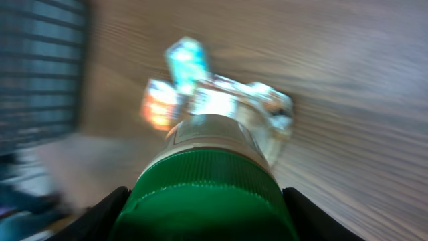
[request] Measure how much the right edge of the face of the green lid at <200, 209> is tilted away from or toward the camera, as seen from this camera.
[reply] Toward by 4°
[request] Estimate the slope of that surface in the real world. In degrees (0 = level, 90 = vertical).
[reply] 32°
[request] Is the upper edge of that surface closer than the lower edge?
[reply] Yes
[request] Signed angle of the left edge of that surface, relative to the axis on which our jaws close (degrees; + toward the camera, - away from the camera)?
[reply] 0
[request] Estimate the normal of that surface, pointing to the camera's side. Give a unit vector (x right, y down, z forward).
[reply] [-0.01, 0.20, -0.98]
